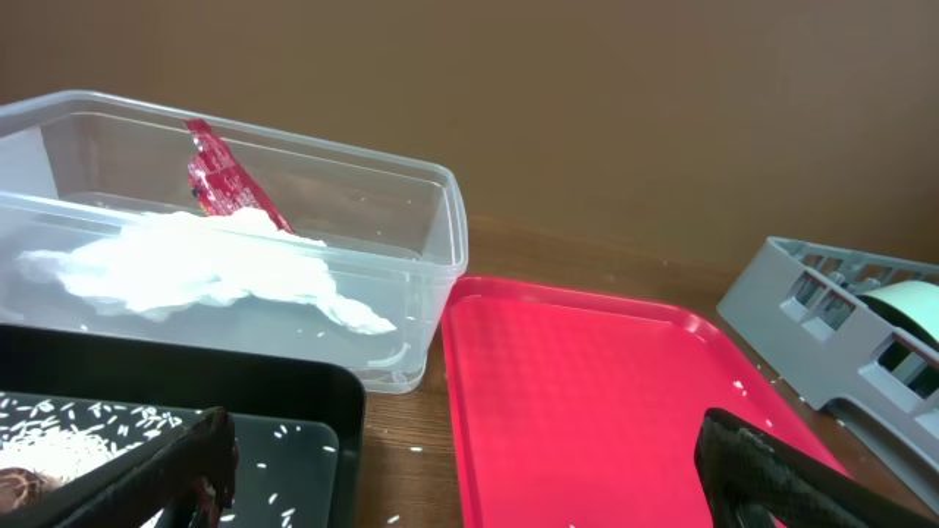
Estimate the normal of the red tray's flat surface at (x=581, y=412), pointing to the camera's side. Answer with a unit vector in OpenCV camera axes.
x=0.25, y=-0.83, z=-0.49
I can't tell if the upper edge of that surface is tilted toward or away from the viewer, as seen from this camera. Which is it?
away
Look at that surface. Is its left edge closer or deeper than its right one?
closer
